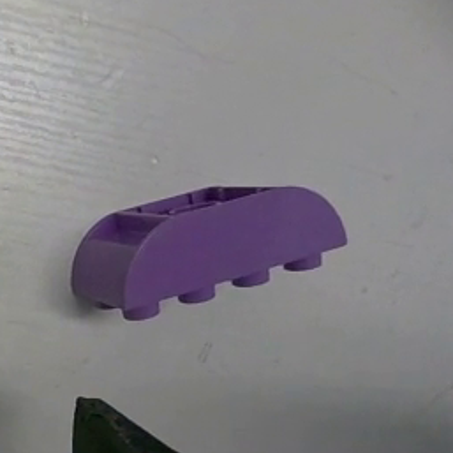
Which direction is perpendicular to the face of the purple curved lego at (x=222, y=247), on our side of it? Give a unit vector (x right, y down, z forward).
[0.57, 0.06, -0.82]

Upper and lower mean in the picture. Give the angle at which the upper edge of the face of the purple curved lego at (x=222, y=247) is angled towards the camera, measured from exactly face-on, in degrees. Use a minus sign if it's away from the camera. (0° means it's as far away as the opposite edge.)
6

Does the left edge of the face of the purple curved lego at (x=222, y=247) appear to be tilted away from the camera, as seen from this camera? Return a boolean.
false

